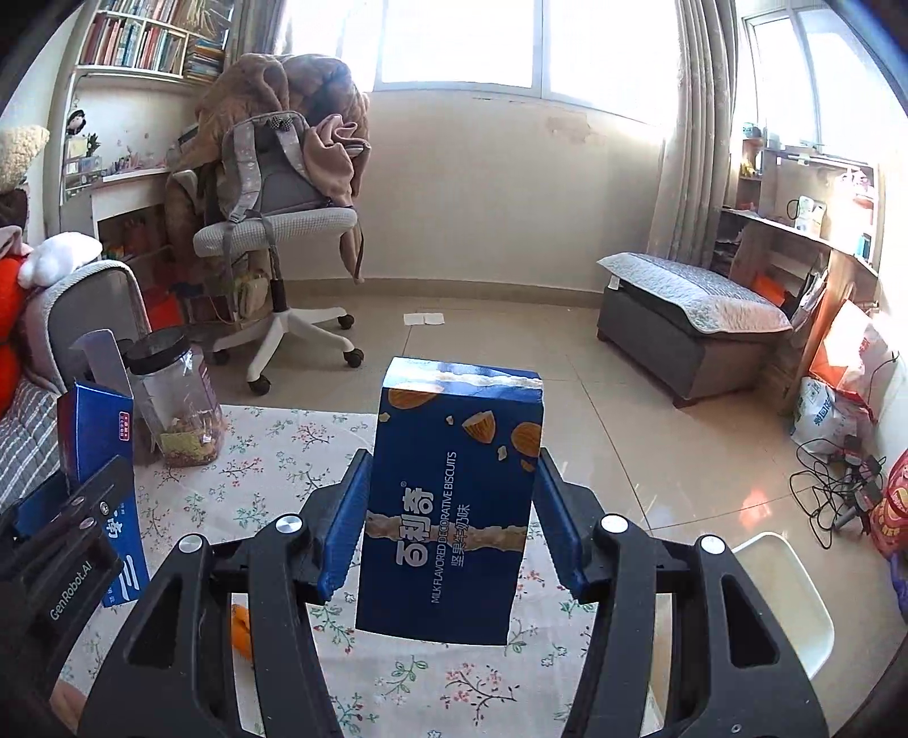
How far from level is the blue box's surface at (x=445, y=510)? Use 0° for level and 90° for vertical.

49 degrees

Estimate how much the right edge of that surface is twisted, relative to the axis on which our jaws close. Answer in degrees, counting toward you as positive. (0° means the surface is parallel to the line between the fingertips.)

1

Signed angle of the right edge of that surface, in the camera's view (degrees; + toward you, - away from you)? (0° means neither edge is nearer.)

2

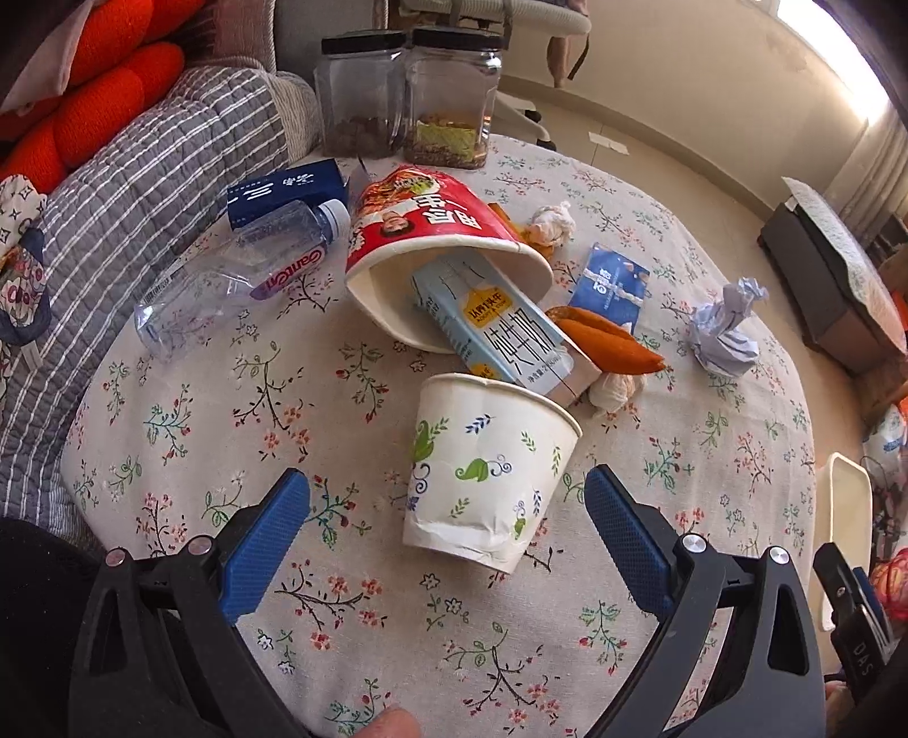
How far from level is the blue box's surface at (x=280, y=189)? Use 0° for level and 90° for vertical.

4 degrees

